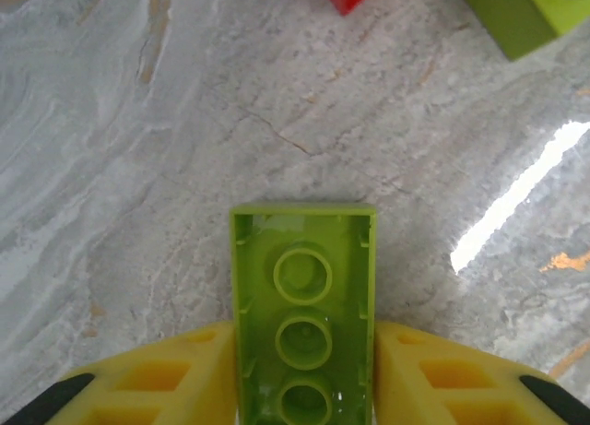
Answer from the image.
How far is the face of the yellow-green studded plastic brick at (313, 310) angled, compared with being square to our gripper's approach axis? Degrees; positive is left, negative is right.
7
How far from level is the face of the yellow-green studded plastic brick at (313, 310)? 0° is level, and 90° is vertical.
1°
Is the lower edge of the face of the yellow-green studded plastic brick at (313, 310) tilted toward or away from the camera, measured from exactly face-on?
Away
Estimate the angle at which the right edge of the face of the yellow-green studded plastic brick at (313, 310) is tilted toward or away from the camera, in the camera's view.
6° toward
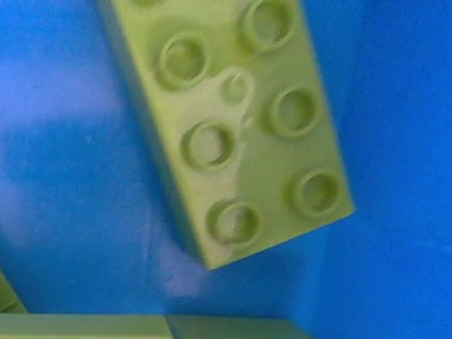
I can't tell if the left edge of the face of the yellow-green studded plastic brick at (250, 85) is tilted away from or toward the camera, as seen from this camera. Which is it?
Toward
